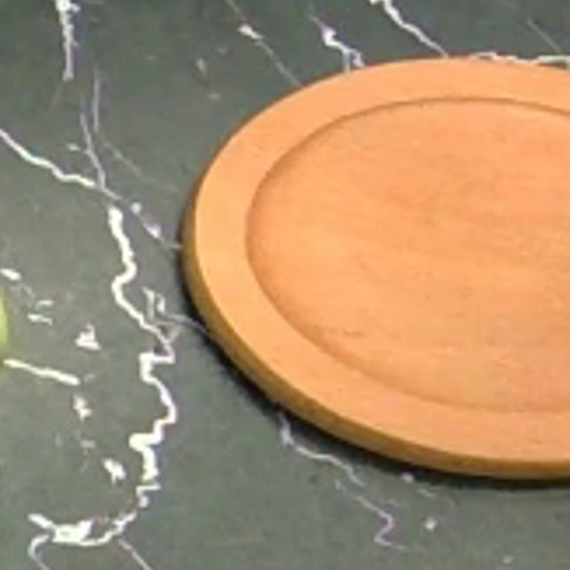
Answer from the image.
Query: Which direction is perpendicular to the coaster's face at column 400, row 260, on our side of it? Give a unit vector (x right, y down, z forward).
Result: x=0.26, y=-0.49, z=-0.83
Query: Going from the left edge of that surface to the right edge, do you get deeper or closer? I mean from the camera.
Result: deeper
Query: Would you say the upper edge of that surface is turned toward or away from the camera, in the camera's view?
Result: away
